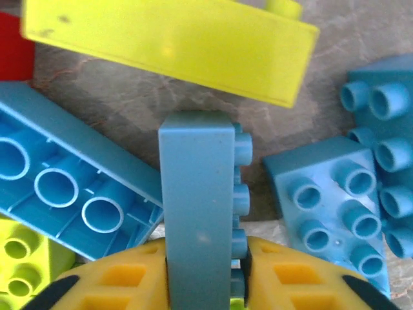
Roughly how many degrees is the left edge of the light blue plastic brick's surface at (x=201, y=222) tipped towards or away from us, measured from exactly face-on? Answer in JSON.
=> {"direction": "none", "degrees": 0}
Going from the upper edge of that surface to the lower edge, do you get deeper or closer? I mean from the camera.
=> deeper
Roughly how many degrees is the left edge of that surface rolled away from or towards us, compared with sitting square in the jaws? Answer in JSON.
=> {"direction": "towards", "degrees": 1}
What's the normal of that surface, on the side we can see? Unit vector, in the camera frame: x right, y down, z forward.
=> [0.01, 0.27, -0.96]
